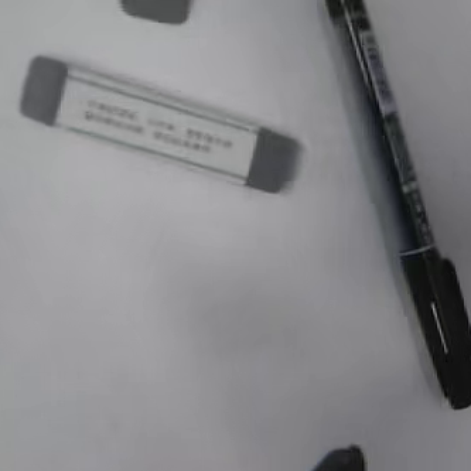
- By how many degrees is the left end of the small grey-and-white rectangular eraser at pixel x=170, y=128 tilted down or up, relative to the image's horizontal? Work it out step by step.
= Ends: left x=26, y=79; right x=293, y=171
Result: 19° up
